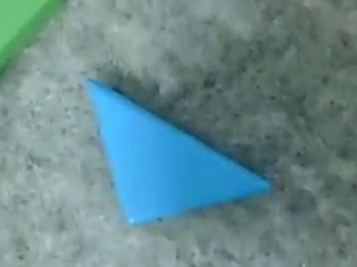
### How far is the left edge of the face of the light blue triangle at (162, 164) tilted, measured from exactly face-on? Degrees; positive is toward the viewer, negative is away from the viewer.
-6

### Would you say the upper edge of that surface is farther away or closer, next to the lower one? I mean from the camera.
closer

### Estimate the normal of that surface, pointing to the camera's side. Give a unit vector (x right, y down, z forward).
(-0.07, 0.12, -0.99)

